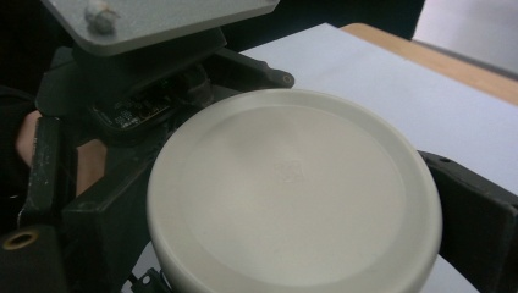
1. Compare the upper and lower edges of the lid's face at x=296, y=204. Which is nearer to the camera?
lower
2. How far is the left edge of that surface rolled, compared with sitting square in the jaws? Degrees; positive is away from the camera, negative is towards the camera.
-1
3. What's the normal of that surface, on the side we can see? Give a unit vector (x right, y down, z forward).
(0.03, -0.67, -0.74)
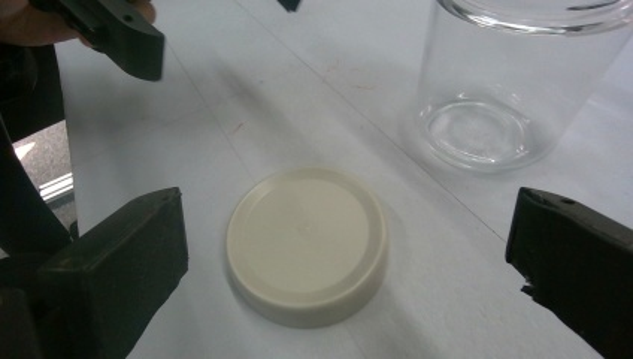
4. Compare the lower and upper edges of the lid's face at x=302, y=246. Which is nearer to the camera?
lower
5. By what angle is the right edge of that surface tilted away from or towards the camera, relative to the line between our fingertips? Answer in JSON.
{"direction": "towards", "degrees": 5}
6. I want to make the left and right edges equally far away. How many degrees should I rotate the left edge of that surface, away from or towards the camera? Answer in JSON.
{"turn": "towards", "degrees": 8}
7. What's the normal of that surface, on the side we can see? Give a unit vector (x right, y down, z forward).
(-0.09, -0.63, -0.78)
